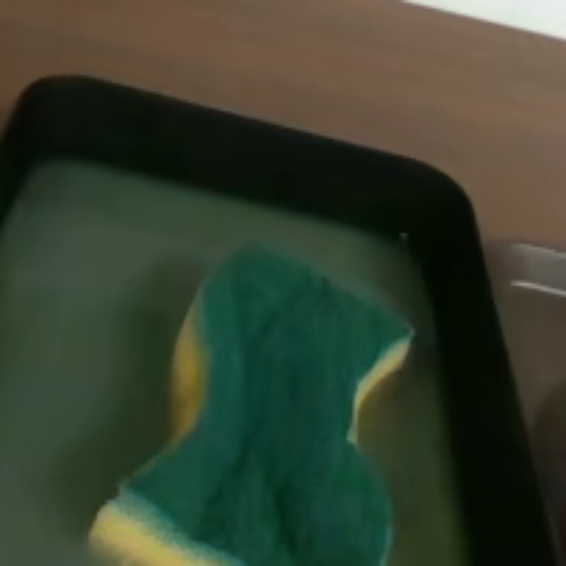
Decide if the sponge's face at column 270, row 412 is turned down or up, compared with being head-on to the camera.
Up
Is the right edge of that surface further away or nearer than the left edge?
Further away
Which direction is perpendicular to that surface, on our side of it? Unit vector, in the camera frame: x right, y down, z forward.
(0.26, -0.71, -0.65)
